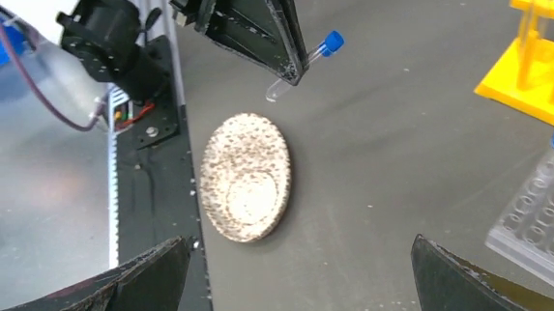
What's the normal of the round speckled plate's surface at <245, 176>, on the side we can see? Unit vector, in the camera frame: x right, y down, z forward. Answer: x=-0.39, y=-0.45, z=-0.80
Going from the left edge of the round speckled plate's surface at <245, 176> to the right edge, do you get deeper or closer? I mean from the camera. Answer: Closer
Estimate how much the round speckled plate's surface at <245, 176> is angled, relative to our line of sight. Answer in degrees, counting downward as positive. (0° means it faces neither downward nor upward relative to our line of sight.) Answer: -27
